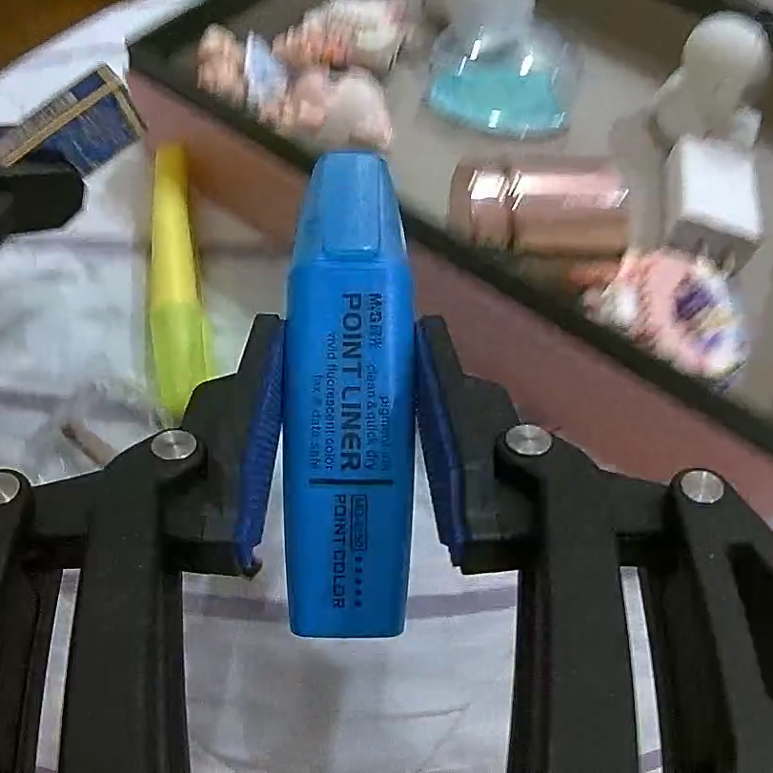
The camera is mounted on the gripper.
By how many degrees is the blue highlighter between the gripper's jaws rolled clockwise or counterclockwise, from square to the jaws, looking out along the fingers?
1 degree clockwise.
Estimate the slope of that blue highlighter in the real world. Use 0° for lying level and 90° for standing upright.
14 degrees.
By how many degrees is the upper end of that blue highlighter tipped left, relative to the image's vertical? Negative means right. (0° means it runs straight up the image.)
-1
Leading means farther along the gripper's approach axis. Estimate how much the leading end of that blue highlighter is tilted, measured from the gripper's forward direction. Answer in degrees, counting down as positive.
-48
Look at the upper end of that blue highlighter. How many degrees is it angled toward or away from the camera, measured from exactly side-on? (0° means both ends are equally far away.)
9 degrees away.
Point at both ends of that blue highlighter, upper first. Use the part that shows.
[355, 150] and [346, 639]
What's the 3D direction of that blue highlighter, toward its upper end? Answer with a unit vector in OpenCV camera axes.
x=0.00, y=-0.99, z=0.15
